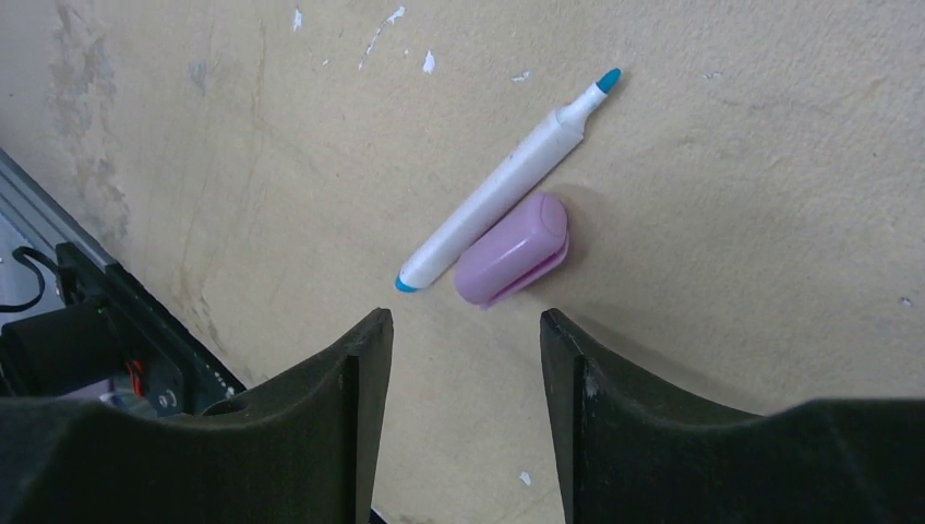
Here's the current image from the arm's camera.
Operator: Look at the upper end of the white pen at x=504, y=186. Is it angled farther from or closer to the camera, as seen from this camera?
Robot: closer
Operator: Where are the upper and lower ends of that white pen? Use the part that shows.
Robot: x=619, y=71 and x=400, y=291
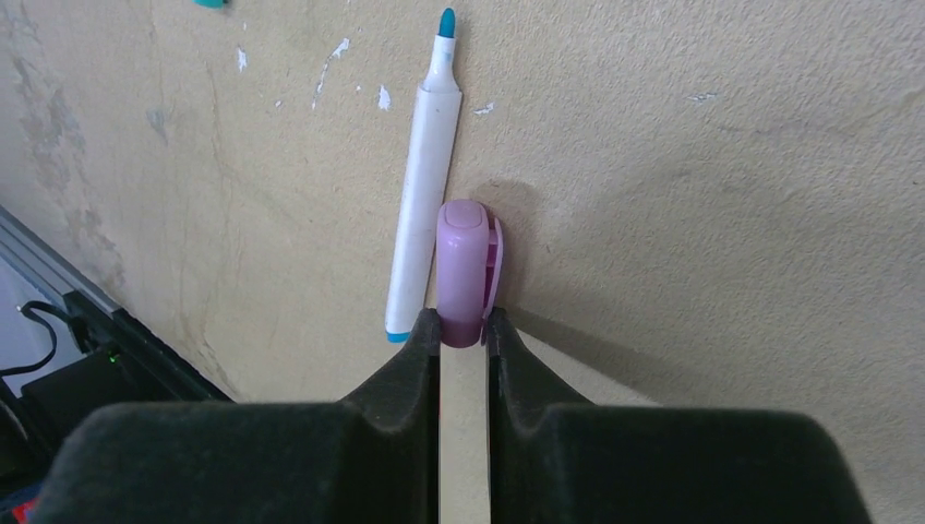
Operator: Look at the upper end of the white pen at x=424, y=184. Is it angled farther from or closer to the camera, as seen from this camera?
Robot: closer
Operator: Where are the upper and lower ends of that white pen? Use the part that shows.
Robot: x=451, y=9 and x=399, y=342
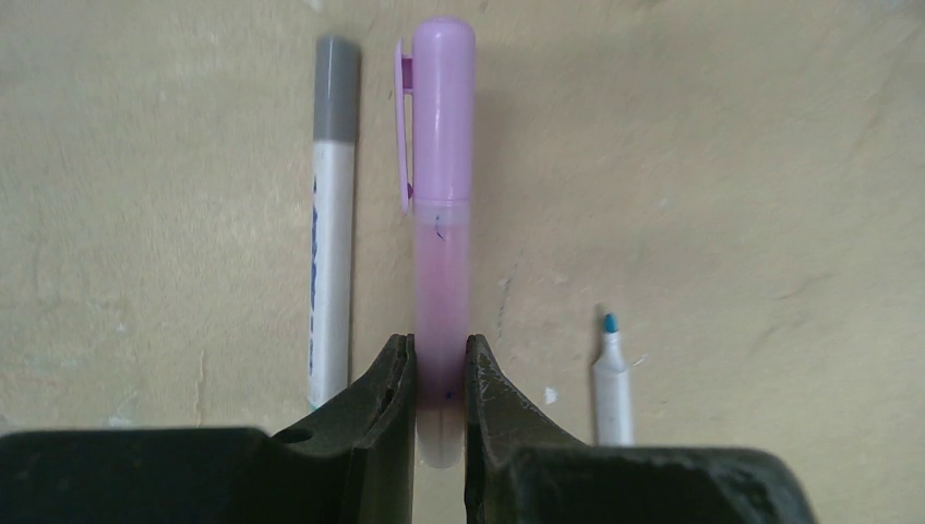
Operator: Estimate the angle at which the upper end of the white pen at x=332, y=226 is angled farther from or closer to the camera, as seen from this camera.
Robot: closer by 7°
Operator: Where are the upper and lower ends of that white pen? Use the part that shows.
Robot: x=337, y=36 and x=329, y=406
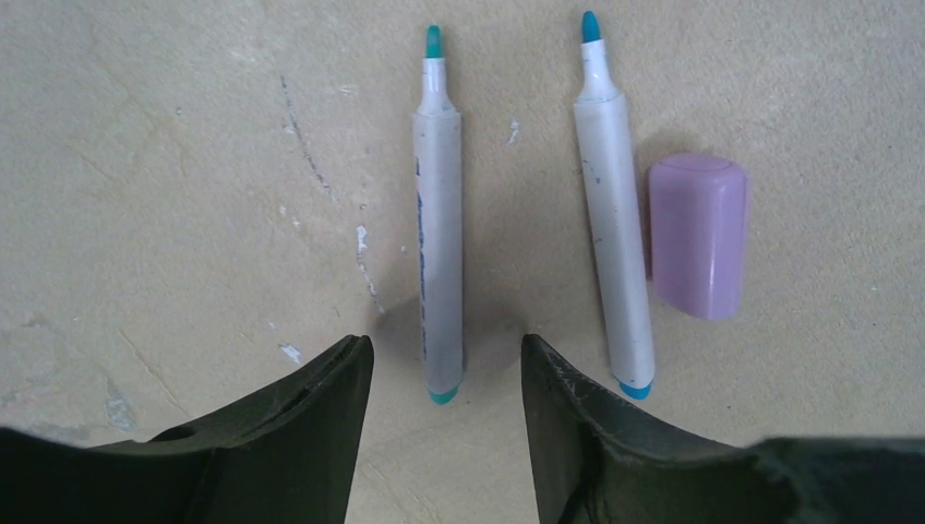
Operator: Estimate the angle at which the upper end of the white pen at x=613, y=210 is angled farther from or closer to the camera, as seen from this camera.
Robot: closer by 23°
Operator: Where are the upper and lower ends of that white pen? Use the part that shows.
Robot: x=588, y=11 and x=636, y=399
